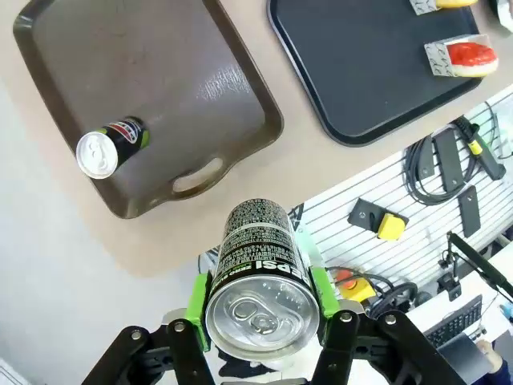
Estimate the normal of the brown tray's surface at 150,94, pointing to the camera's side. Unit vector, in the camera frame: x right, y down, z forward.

x=0.06, y=0.37, z=-0.93

